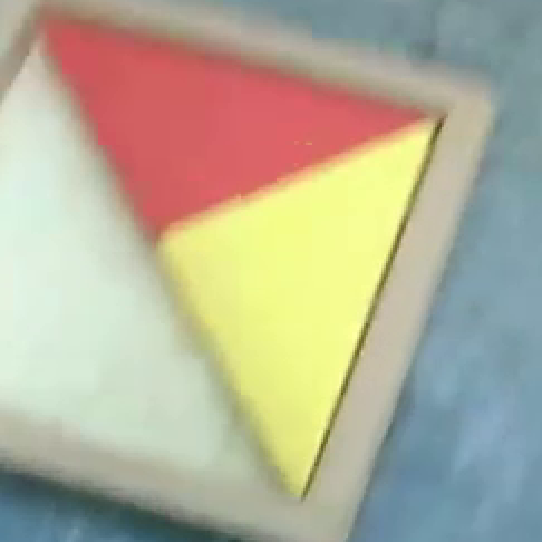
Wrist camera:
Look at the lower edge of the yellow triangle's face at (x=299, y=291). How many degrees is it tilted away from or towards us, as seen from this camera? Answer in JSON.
{"direction": "towards", "degrees": 29}
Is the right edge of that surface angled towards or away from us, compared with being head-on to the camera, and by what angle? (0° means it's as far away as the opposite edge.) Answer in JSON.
{"direction": "towards", "degrees": 6}
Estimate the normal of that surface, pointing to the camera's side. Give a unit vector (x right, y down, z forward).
[-0.12, -0.50, -0.86]
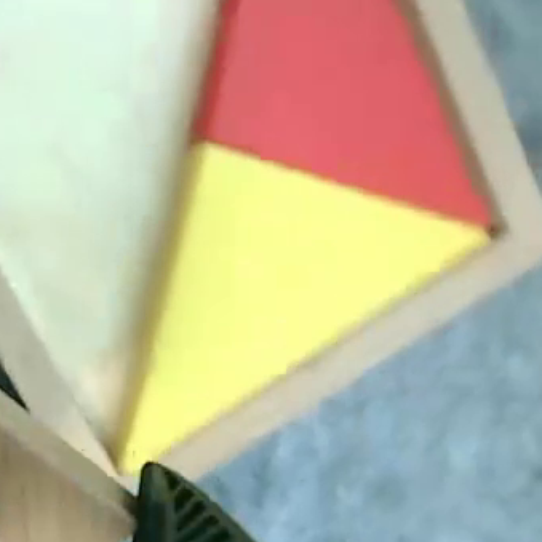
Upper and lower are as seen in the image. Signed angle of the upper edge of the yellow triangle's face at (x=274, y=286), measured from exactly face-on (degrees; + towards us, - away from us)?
4
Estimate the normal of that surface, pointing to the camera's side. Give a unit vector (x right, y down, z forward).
[0.47, 0.04, -0.88]
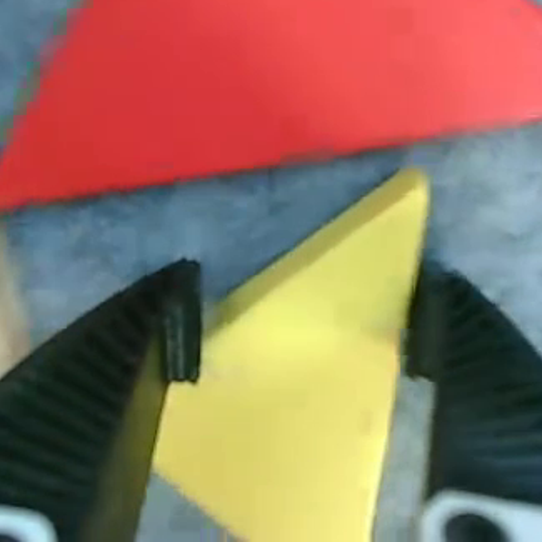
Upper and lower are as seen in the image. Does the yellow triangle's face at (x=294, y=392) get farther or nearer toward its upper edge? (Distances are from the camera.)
Nearer.
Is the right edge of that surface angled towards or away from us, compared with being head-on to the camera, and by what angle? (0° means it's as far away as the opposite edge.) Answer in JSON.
{"direction": "towards", "degrees": 2}
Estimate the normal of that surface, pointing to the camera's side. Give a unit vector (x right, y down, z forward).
[-0.04, 0.53, -0.84]
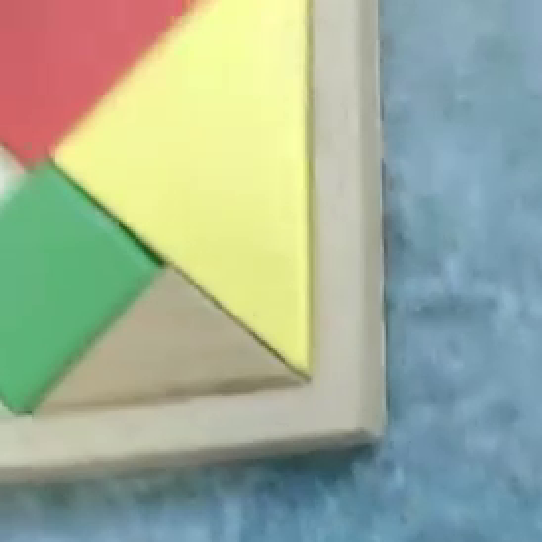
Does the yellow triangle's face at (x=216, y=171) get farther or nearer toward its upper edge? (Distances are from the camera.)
Farther.
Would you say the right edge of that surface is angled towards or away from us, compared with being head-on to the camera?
Towards.
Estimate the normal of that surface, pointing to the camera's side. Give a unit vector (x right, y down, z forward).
[-0.44, -0.41, -0.80]
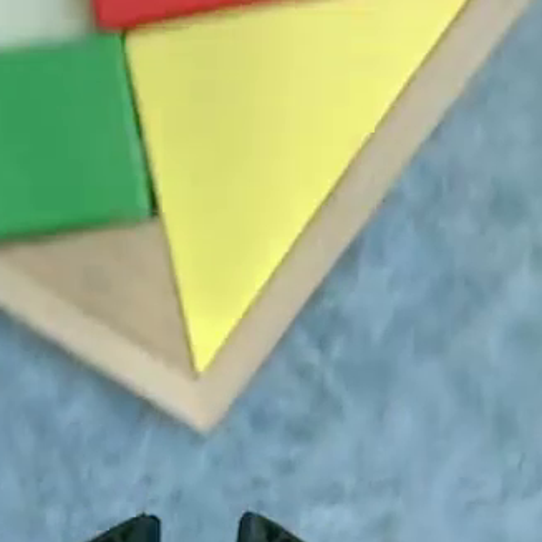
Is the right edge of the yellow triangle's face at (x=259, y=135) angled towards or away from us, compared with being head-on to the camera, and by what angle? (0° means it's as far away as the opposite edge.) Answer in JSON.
{"direction": "away", "degrees": 6}
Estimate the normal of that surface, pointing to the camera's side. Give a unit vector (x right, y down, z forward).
[0.12, 0.15, -0.98]
